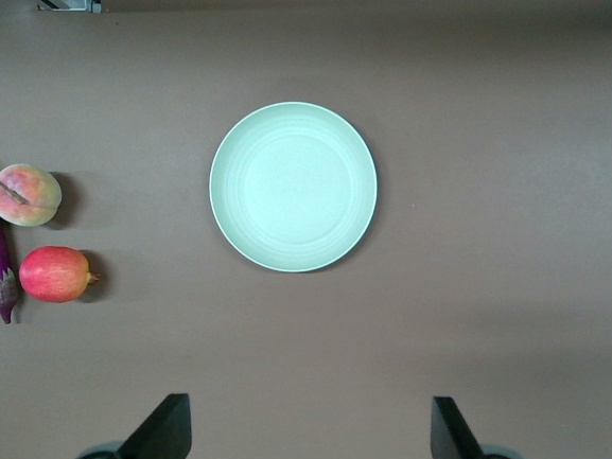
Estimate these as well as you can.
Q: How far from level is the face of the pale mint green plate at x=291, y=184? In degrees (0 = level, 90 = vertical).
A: 1°
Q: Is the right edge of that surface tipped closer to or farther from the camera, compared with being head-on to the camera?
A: closer to the camera
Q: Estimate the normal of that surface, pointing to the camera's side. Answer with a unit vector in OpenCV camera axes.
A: x=-0.12, y=0.01, z=-0.99
